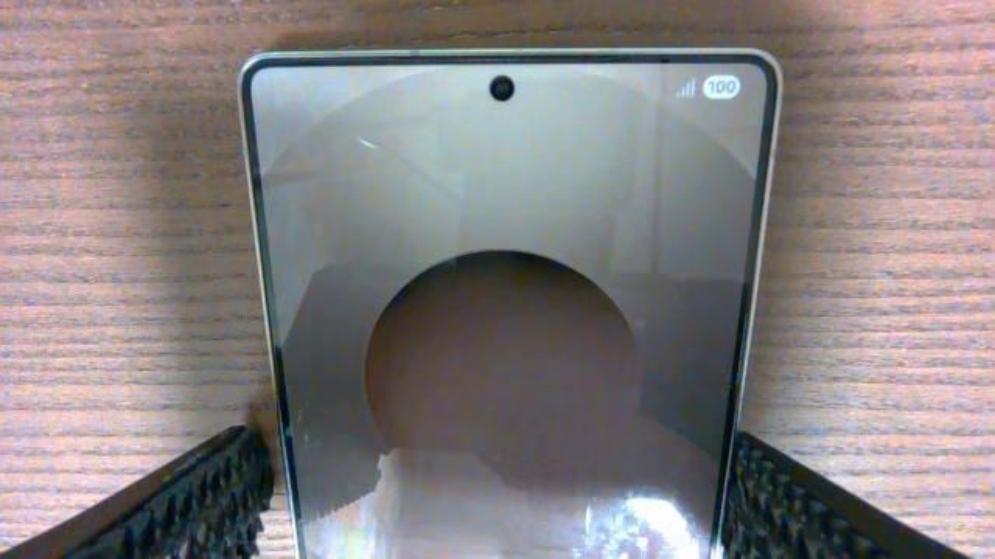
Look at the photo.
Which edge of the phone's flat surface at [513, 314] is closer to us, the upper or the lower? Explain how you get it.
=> Normal (right, down, forward): x=-0.01, y=0.27, z=-0.96
Result: upper
